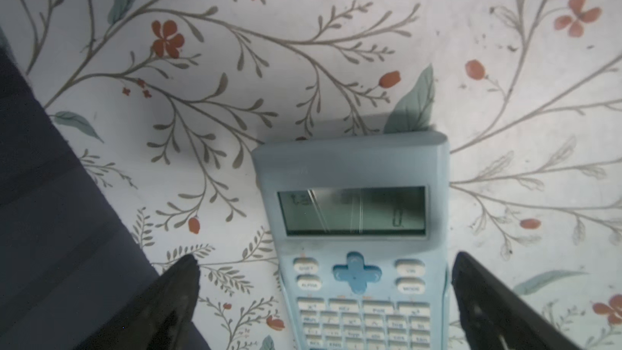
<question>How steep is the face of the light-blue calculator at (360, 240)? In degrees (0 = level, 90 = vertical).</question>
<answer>1°.</answer>
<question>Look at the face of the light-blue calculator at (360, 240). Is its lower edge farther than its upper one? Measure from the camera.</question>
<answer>Yep.</answer>
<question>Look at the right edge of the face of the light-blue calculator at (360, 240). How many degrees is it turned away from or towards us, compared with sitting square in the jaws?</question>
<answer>9° towards us.</answer>
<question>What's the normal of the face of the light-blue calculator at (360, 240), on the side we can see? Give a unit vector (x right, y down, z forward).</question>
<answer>[-0.19, 0.51, -0.84]</answer>
